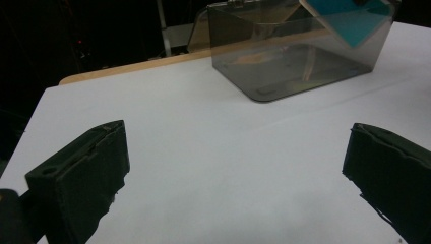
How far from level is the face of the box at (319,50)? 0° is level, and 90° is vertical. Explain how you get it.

Normal (right, down, forward): x=0.38, y=0.53, z=-0.76
Up: x=-0.06, y=-0.80, z=-0.60
Result: 89 degrees

